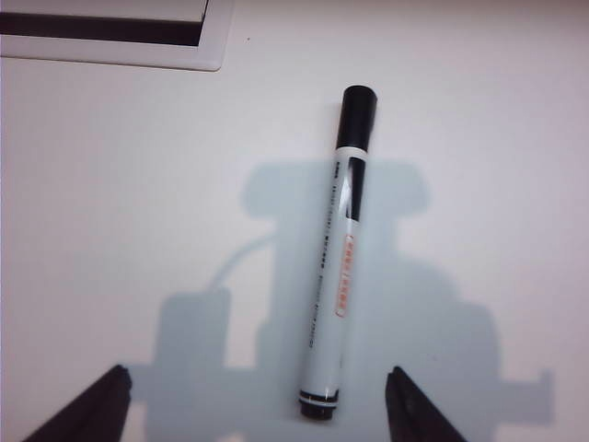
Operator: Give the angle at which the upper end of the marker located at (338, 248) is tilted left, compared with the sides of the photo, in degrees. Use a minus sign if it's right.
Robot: -7
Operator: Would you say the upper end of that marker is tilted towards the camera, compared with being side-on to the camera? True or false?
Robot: false
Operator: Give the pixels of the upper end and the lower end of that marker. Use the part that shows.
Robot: (360, 85) and (317, 419)
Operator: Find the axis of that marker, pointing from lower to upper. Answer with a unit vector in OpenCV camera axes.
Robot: (0.15, -0.97, 0.21)
